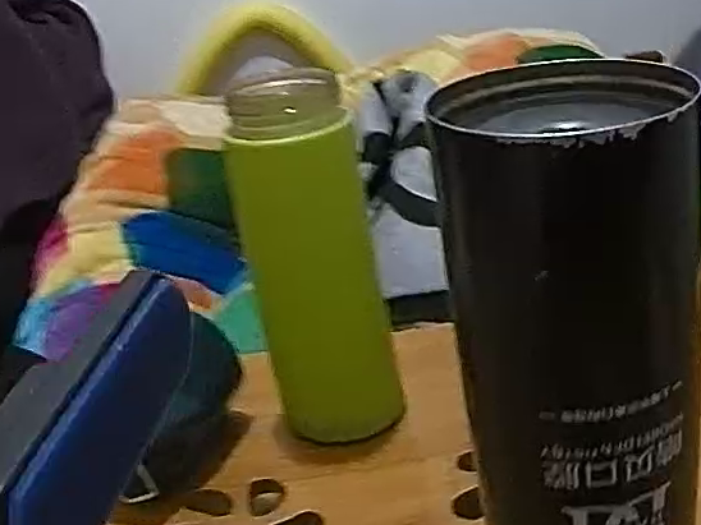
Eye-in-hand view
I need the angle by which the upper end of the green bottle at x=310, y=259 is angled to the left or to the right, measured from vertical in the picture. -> to the left by 12°
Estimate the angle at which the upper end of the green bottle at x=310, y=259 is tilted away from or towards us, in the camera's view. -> towards us by 25°
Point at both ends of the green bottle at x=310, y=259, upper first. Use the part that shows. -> x=275, y=73 and x=355, y=441
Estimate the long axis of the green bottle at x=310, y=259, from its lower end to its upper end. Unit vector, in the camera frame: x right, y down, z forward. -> x=-0.17, y=-0.89, z=-0.42
